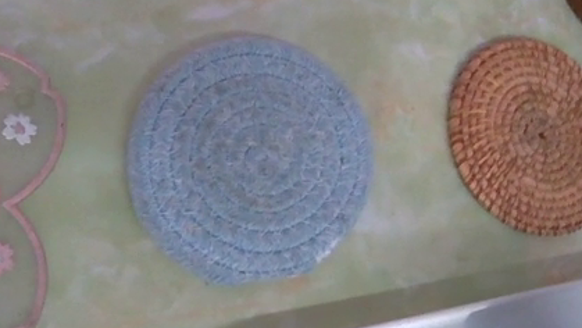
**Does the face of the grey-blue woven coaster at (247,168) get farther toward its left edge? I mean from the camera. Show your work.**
Normal (right, down, forward): x=0.27, y=-0.18, z=-0.94
Result: No

